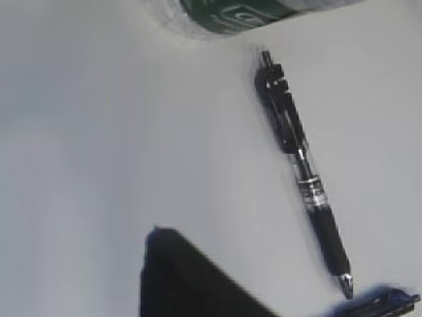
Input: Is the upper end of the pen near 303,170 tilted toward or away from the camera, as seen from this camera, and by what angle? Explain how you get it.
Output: Ends: upper 259,52; lower 351,298
Axis, lower to upper (right, down, forward): x=-0.32, y=-0.92, z=-0.24
Result: 17 degrees toward.
